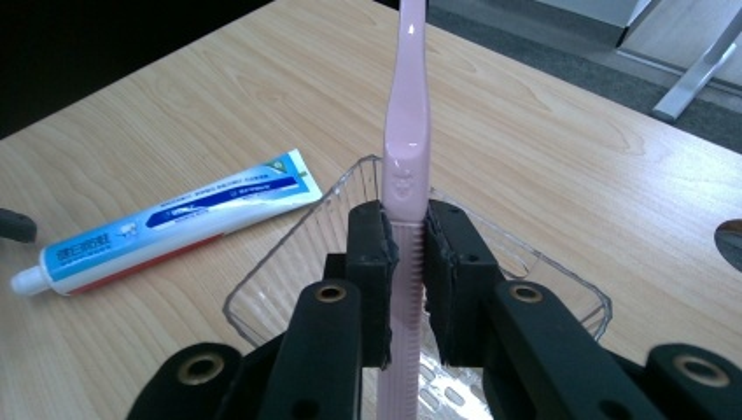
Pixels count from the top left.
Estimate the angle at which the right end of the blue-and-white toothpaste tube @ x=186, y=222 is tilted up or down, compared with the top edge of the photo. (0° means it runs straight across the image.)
22 degrees up

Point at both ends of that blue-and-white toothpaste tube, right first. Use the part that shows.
x=312, y=171 and x=14, y=290

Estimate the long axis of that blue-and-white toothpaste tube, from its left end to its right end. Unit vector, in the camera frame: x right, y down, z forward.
[0.86, -0.39, 0.31]

